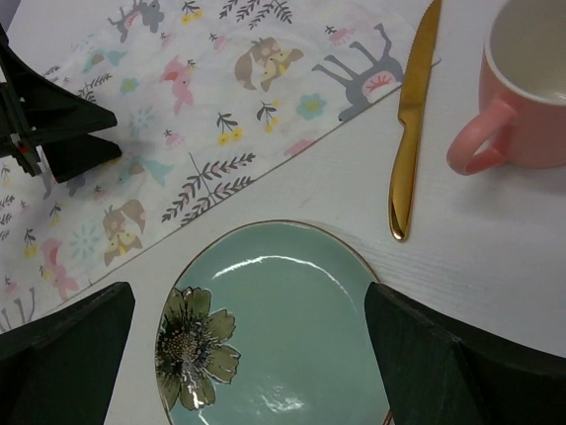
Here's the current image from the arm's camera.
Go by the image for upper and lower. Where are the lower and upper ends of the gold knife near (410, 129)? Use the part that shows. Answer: (394, 240) and (429, 0)
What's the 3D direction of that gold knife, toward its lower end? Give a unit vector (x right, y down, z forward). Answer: x=-0.20, y=0.94, z=-0.26
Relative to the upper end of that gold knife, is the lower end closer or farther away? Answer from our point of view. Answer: Closer
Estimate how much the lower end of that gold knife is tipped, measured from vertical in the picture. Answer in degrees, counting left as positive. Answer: 8
